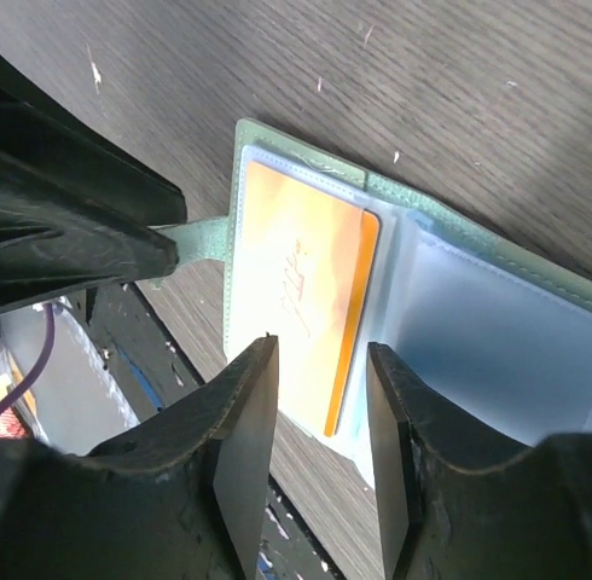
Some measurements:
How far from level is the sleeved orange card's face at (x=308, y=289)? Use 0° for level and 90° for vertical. 5 degrees
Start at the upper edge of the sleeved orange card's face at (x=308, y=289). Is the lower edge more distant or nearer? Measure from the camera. more distant
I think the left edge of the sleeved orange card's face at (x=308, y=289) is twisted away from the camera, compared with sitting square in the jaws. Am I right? yes
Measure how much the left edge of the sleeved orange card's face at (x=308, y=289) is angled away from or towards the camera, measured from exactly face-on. 46 degrees away
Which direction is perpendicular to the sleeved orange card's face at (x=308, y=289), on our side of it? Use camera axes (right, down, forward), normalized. [-0.70, 0.29, -0.65]
